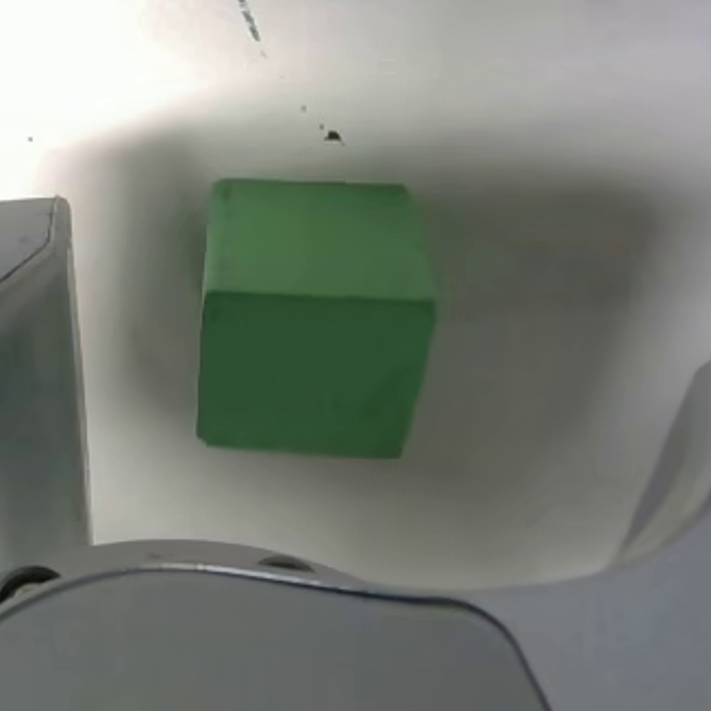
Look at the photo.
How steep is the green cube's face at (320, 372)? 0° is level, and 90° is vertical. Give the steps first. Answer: Normal (right, down, forward): x=0.11, y=0.58, z=-0.80
Up: x=0.09, y=0.65, z=-0.76
Result: 5 deg.
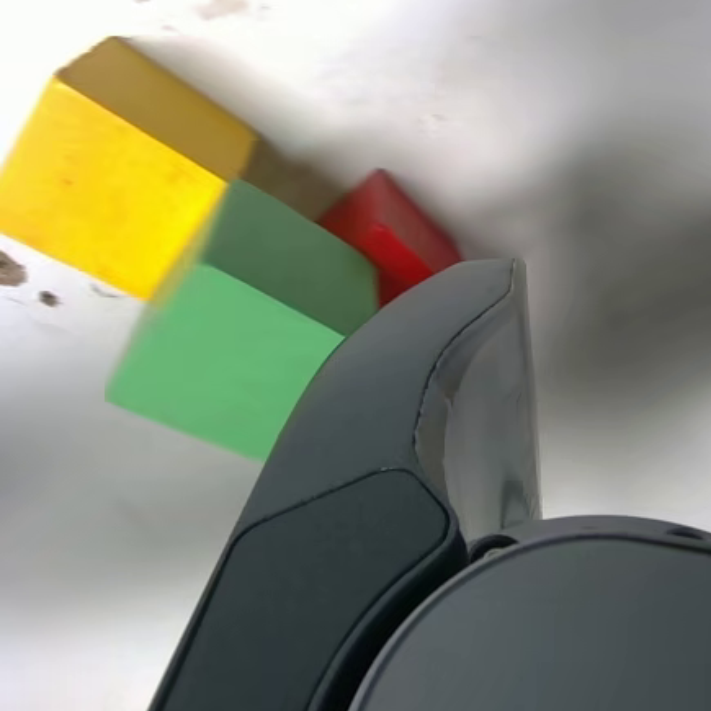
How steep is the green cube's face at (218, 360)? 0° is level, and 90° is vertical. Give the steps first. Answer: Normal (right, down, forward): x=0.01, y=0.53, z=-0.85
Up: x=-0.01, y=0.60, z=-0.80
Result: 5 deg.
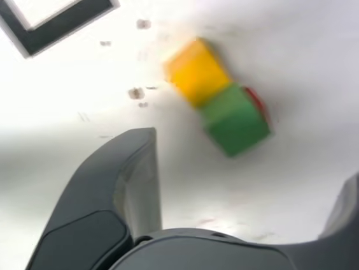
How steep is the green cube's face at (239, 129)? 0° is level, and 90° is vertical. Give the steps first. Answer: Normal (right, down, forward): x=0.08, y=0.48, z=-0.88
Up: x=0.11, y=0.52, z=-0.85
Result: 3 deg.
